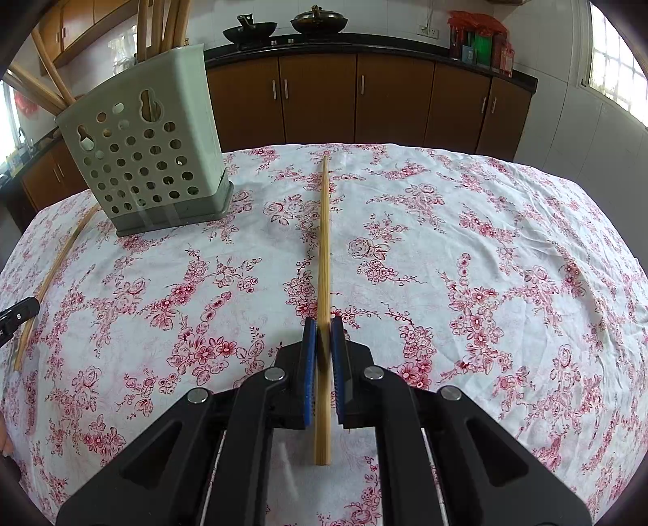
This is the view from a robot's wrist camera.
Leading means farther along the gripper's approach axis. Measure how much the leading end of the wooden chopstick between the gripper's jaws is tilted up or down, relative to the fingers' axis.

up by 34°

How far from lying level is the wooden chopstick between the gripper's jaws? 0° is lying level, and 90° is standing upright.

0°

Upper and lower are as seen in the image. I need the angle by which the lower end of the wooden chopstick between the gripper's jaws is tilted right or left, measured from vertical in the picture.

0°

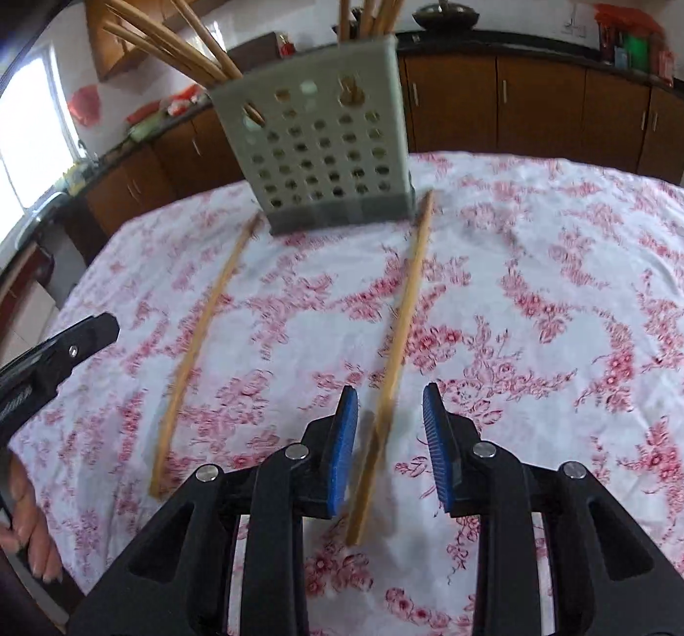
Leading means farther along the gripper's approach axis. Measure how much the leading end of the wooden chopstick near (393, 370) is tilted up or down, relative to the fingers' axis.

up by 39°

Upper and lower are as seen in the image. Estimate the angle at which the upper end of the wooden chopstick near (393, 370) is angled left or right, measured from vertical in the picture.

right by 13°

